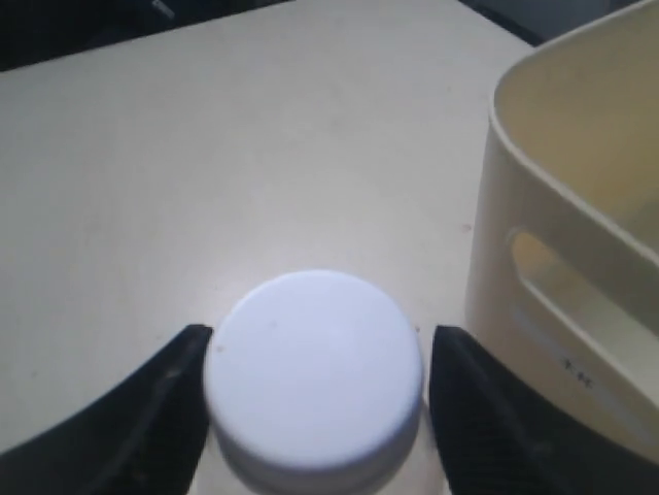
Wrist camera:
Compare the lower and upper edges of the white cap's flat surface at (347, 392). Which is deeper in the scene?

The upper edge

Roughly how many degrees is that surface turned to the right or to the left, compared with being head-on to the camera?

To the left by 5 degrees

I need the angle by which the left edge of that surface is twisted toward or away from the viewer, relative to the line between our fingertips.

Away from the viewer by 8 degrees

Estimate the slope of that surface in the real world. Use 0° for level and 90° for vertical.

6 degrees

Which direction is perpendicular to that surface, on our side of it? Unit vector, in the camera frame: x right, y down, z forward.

x=-0.11, y=-0.58, z=-0.81

